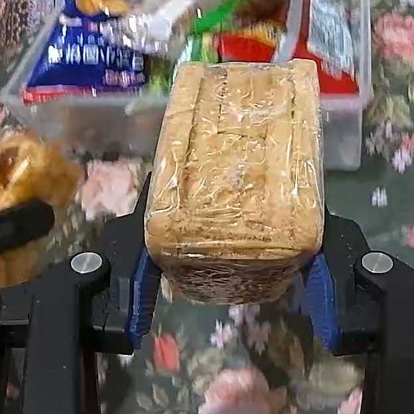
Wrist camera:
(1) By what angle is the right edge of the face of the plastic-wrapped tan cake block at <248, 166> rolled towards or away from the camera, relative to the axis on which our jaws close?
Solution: 0 degrees.
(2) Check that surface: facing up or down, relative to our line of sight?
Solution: Up.
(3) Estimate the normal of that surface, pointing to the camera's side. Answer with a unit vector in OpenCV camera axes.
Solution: x=-0.03, y=-0.37, z=-0.93
